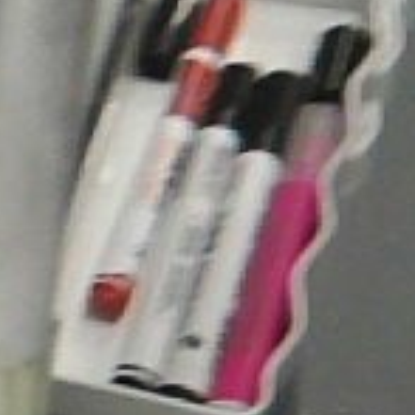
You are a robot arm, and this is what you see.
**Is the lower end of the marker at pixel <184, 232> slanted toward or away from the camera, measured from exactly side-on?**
toward

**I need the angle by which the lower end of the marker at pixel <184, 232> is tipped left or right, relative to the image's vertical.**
left by 19 degrees

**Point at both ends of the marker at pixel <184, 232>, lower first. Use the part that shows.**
<130, 386> and <243, 65>

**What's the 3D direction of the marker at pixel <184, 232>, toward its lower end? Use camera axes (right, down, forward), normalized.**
x=-0.24, y=0.76, z=-0.61

